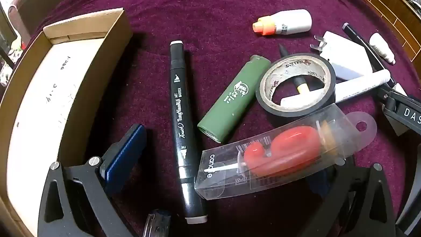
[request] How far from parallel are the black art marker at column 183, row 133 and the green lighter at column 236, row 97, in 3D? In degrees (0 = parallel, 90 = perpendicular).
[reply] 41 degrees
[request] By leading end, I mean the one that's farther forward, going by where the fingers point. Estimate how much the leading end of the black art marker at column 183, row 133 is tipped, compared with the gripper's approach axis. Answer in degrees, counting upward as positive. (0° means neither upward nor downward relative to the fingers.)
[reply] 42
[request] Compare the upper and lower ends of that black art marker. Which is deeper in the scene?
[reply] the upper end
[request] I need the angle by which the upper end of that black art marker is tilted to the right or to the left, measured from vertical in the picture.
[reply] to the left by 6 degrees
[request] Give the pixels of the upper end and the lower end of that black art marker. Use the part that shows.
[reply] column 177, row 40 and column 198, row 223
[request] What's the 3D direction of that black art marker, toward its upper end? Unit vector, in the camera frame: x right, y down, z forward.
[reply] (-0.16, -0.93, 0.33)
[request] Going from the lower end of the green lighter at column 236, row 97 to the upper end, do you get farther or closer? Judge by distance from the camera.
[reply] farther
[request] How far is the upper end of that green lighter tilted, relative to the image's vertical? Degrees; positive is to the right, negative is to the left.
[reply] 31
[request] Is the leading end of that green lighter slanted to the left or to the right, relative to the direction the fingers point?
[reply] to the right
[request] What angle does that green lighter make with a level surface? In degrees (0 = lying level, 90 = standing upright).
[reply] 2 degrees
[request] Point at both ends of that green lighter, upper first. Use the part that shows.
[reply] column 261, row 55 and column 210, row 138
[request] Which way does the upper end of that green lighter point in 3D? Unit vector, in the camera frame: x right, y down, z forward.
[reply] (0.53, -0.80, 0.26)
